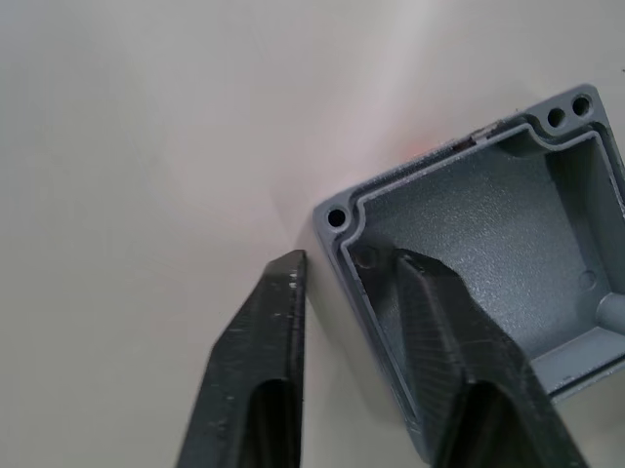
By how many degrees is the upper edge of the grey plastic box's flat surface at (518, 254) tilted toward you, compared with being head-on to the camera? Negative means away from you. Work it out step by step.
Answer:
Normal (right, down, forward): (0.04, 0.07, -1.00)
Result: 8
